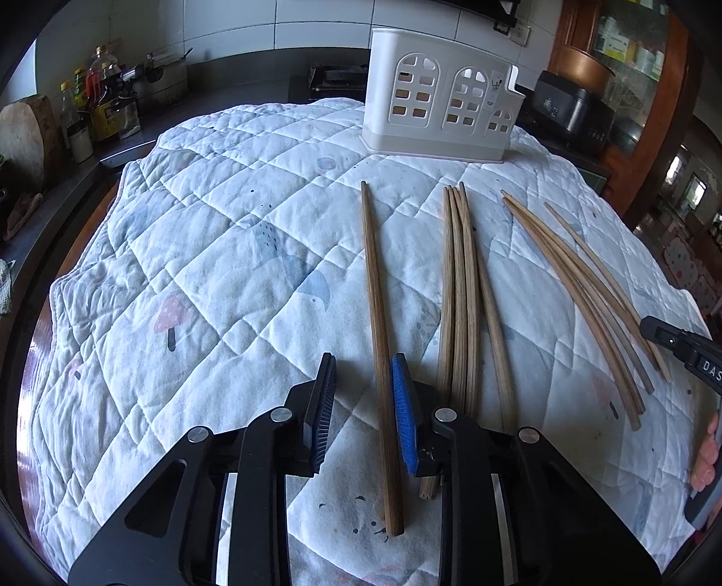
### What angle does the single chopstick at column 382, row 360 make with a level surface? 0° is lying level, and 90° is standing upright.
0 deg

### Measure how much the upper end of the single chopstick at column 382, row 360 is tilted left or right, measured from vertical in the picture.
Left by 5 deg

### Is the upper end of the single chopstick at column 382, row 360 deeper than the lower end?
Yes

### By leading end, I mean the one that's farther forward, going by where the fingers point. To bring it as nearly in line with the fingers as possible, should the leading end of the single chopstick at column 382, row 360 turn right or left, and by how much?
Turn it right by 3 deg

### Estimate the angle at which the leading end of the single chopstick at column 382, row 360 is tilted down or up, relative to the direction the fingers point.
Up by 37 deg

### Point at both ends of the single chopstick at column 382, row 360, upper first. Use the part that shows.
column 364, row 181 and column 395, row 536

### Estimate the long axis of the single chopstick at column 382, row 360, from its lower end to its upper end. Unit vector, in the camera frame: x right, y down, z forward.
x=-0.04, y=-0.79, z=0.61

